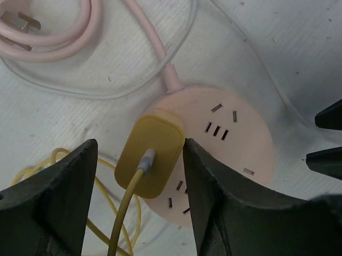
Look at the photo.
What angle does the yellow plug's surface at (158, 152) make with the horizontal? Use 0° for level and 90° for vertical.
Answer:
10°
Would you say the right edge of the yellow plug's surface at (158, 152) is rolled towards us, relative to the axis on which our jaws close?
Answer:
Yes
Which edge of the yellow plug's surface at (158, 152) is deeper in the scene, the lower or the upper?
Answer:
Lower
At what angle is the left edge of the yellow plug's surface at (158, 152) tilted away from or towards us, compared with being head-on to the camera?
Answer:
Away by 9°
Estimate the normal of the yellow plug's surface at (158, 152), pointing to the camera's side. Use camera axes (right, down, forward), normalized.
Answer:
(-0.10, 0.13, -0.99)
